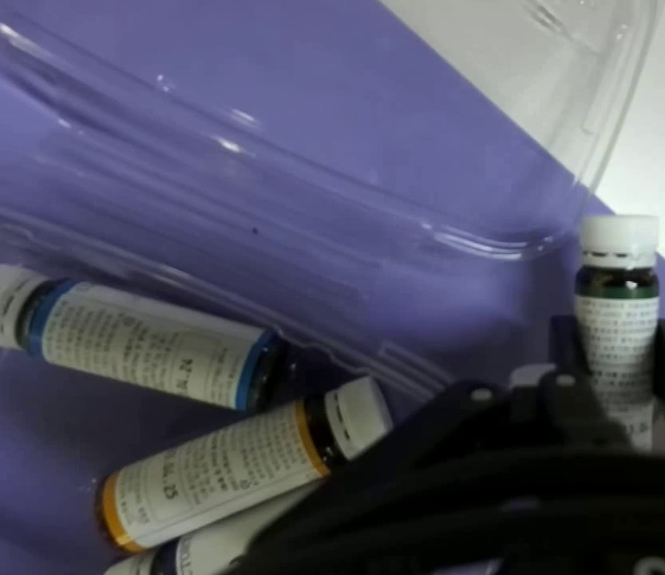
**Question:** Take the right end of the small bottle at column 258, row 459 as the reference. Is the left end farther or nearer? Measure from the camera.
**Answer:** farther

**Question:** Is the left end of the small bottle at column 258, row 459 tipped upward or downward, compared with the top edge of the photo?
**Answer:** downward

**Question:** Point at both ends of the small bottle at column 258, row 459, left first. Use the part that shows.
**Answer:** column 101, row 525 and column 386, row 405

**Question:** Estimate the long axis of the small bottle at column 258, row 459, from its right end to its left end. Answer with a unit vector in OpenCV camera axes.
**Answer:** x=-0.91, y=0.38, z=0.16

